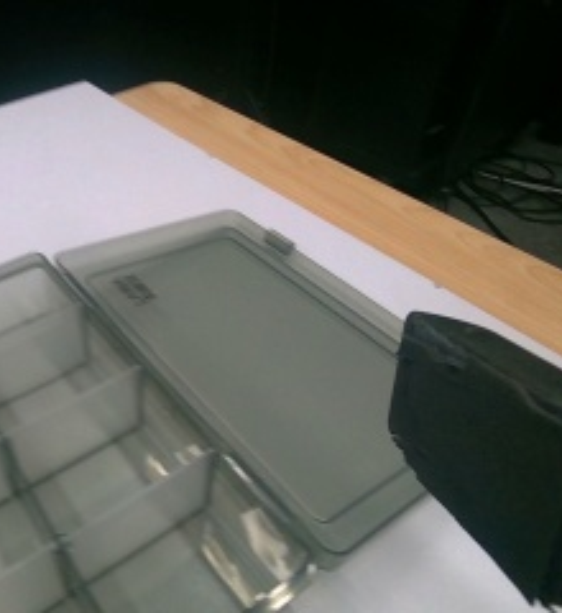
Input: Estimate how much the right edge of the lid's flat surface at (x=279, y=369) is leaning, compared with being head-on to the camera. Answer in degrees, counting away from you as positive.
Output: 14
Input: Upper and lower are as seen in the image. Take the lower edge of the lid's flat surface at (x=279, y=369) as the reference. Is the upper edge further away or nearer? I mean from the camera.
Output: further away
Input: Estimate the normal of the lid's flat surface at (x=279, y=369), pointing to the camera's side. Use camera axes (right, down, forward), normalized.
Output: x=0.17, y=-0.73, z=-0.66
